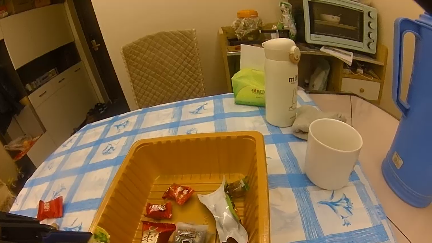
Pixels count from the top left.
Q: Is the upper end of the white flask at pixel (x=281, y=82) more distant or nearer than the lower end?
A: Nearer.
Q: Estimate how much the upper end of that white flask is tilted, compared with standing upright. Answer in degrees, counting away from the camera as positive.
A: 0
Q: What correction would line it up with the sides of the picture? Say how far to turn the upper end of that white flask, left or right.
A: 0°.
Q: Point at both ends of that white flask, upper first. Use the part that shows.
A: (x=280, y=37) and (x=280, y=127)
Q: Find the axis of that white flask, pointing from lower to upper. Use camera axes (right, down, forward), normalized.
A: (-0.13, -0.87, -0.48)
